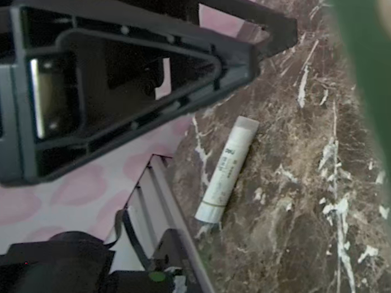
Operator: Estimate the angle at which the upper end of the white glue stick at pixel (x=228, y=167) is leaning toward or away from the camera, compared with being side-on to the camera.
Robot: 6° toward.
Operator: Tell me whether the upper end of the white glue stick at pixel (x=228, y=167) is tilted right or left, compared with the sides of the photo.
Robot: Right.
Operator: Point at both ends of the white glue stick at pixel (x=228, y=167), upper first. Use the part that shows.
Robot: (x=248, y=118) and (x=205, y=222)
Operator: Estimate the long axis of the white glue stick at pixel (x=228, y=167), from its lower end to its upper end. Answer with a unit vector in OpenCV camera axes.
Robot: x=0.33, y=-0.94, z=-0.09
